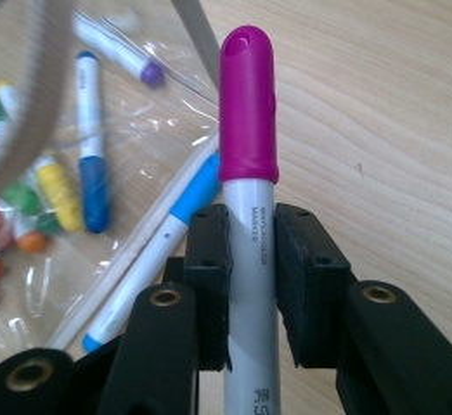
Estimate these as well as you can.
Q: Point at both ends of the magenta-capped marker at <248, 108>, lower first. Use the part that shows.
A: <250, 183> and <246, 26>
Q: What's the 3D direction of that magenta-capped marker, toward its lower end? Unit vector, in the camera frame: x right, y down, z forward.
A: x=0.01, y=0.99, z=-0.14
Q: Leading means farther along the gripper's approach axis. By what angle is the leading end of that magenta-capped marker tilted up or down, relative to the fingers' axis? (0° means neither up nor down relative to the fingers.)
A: 64 degrees up
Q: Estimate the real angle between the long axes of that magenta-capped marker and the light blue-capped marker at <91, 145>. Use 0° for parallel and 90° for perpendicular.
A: 16 degrees
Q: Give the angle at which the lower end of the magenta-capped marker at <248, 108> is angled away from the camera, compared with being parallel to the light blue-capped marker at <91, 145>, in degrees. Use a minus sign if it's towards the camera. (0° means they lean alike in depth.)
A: 11
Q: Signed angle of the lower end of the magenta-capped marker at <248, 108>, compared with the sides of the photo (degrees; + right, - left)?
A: 1
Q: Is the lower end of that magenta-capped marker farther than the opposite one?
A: no
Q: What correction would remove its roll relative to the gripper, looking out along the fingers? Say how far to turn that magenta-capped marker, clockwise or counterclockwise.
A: turn it 1 degree clockwise
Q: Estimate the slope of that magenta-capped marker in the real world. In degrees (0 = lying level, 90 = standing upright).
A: 9 degrees
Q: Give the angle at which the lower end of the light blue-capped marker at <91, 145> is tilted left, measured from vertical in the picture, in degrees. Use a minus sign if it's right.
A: -4
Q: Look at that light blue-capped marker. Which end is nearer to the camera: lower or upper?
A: lower
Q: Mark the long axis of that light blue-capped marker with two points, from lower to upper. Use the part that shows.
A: <97, 232> and <85, 51>
